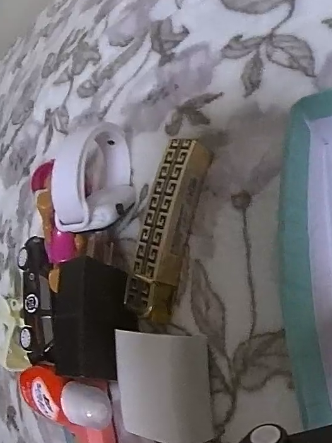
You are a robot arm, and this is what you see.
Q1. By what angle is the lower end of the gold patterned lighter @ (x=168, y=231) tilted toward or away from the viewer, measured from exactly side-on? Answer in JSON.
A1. {"direction": "toward", "degrees": 8}

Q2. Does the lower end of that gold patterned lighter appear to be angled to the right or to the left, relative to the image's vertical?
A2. left

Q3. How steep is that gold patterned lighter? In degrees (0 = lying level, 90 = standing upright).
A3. 2 deg

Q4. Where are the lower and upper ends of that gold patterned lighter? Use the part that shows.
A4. (x=157, y=326) and (x=190, y=137)

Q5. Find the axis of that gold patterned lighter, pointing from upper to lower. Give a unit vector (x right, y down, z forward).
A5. (-0.20, 0.97, -0.14)

